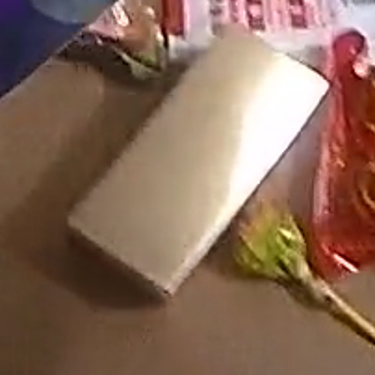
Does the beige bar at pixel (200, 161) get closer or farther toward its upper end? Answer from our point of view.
Farther

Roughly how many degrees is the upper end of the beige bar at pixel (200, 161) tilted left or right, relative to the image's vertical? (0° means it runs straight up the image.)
Right by 38°

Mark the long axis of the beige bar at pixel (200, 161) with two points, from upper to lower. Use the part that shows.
(284, 49) and (112, 270)

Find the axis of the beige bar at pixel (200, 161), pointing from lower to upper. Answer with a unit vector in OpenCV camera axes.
x=0.58, y=-0.79, z=0.21

